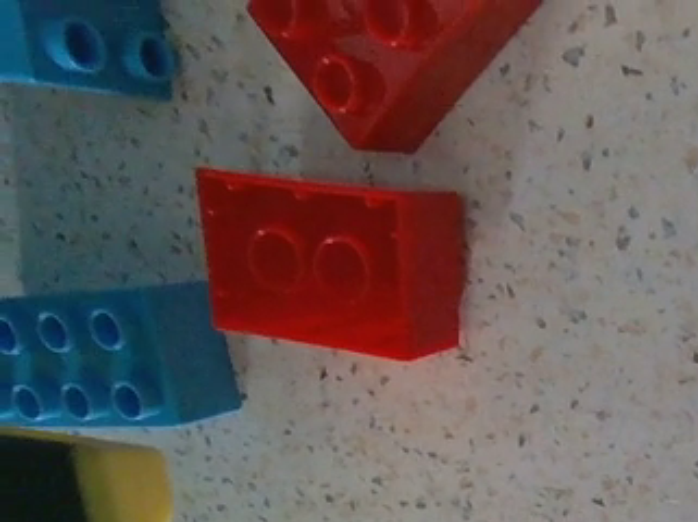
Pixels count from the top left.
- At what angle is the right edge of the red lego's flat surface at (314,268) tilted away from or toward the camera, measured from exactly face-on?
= toward the camera by 40°
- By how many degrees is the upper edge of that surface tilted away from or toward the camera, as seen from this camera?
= toward the camera by 5°
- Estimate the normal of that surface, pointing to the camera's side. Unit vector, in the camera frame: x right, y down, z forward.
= x=-0.62, y=0.06, z=-0.79
